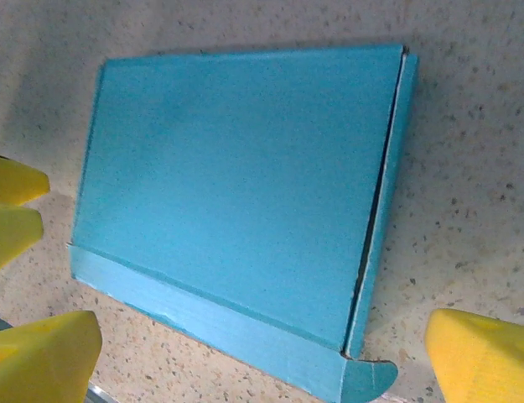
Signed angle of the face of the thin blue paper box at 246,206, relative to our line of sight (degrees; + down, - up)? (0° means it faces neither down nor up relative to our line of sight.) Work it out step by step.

Normal (right, down, forward): (-0.46, -0.06, -0.89)
Result: -3

